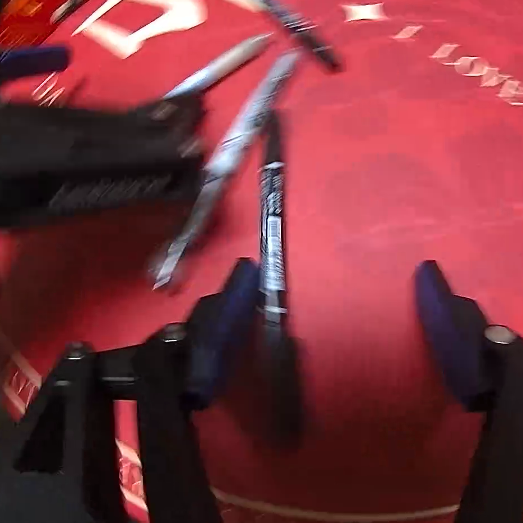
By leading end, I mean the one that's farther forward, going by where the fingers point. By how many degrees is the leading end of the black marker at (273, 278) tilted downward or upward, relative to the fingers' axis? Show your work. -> Ends: upper (273, 110); lower (285, 443)
Axis, lower to upper (right, down, forward): x=-0.01, y=-0.97, z=0.23
Fingers: x=0.20, y=-0.48, z=0.86
Result: upward by 49 deg
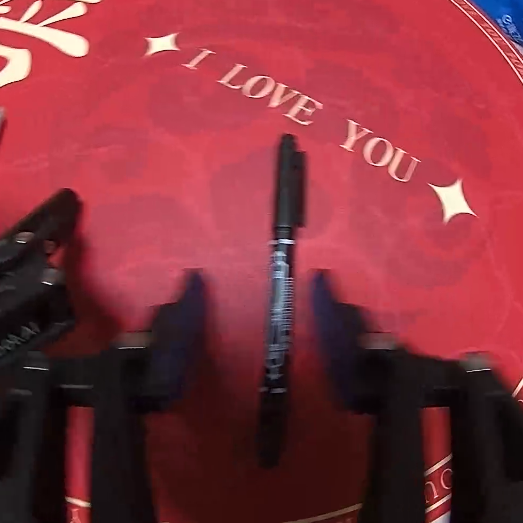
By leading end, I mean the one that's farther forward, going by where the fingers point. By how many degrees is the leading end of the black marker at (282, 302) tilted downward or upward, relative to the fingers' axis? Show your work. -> Ends: upper (292, 134); lower (265, 467)
Axis, lower to upper (right, down, forward): x=0.09, y=-0.97, z=0.21
Fingers: x=-0.01, y=-0.45, z=0.89
Result: upward by 51 deg
